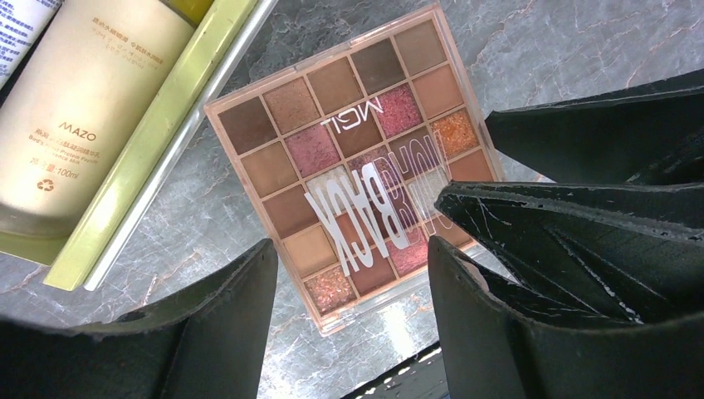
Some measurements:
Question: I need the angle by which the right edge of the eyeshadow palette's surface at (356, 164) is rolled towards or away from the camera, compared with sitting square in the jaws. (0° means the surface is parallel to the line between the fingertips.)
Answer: away by 6°

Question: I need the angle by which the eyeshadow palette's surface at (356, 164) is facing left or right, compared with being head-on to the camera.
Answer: right by 6°

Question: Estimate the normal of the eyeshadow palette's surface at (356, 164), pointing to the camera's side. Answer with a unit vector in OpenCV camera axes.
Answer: (0.10, 0.08, -0.99)

